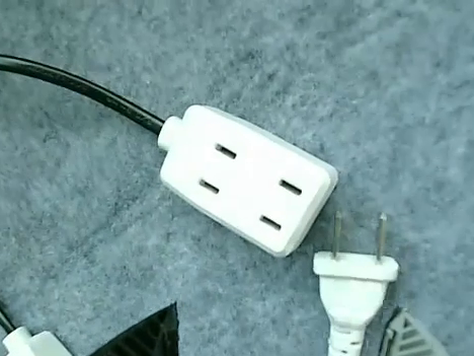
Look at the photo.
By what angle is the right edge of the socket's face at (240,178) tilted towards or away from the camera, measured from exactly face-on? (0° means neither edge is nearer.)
Towards by 19 deg
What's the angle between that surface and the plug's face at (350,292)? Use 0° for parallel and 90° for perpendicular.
11 deg
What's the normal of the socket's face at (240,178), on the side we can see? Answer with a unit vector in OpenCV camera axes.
[-0.33, 0.04, -0.94]
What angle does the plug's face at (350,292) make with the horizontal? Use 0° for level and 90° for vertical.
15 deg
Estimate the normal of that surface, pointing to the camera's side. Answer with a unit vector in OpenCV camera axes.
[-0.30, -0.14, -0.94]
